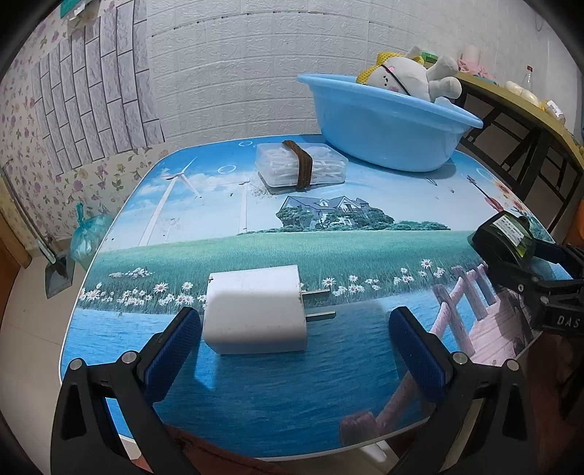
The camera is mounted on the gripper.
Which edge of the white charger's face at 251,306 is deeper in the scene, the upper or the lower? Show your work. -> Normal (right, down, forward): x=-0.05, y=-0.64, z=-0.76
Result: upper
